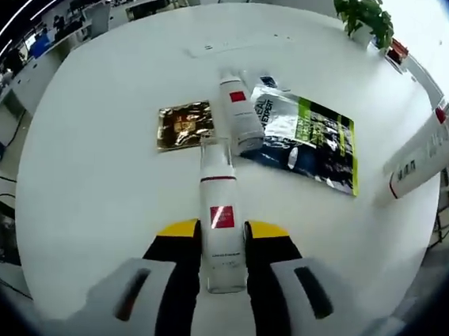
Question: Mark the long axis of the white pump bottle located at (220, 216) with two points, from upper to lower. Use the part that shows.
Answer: (213, 138) and (228, 292)

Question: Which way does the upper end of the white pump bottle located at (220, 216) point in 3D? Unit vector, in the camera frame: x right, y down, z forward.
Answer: x=-0.11, y=-0.89, z=0.45

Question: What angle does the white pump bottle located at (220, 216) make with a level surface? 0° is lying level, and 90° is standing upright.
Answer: 2°

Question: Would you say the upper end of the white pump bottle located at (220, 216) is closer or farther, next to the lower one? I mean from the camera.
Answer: Farther

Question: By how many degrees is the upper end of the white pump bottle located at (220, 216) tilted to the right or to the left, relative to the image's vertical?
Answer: Left by 6°

